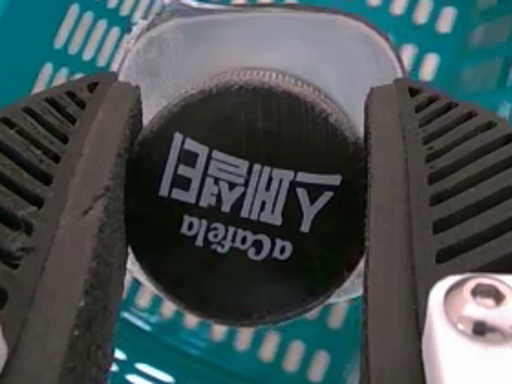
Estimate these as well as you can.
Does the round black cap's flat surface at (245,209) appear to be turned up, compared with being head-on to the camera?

no

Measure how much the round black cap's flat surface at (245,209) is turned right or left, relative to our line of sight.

4 deg left

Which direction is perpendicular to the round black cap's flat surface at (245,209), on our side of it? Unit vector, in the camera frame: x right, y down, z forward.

[-0.05, 0.28, -0.96]

